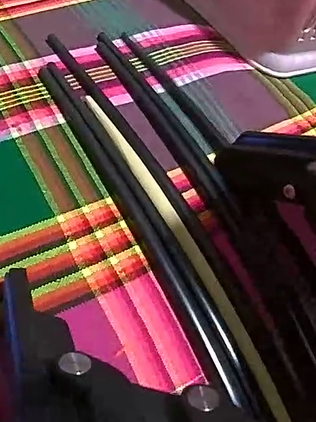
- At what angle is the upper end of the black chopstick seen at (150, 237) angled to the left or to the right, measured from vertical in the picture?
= Left by 30°
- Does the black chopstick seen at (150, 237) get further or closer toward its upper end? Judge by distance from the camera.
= Further
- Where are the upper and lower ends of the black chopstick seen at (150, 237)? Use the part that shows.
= (43, 67) and (240, 412)
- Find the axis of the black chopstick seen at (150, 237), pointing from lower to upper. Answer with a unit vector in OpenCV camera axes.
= (-0.51, -0.81, 0.28)
